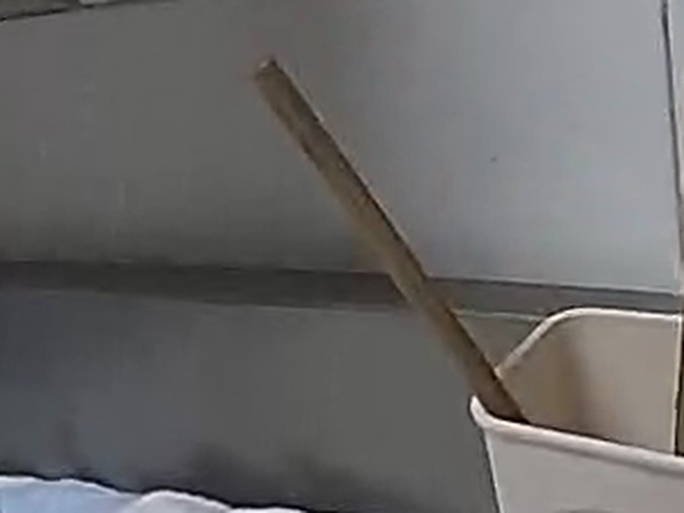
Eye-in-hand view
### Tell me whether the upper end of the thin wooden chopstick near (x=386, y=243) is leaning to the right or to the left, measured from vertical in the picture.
left

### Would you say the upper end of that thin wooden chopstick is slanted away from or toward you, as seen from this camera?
toward

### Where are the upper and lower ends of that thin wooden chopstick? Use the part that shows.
(x=259, y=63) and (x=515, y=424)

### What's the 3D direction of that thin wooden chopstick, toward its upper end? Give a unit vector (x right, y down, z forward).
x=-0.56, y=-0.76, z=-0.34

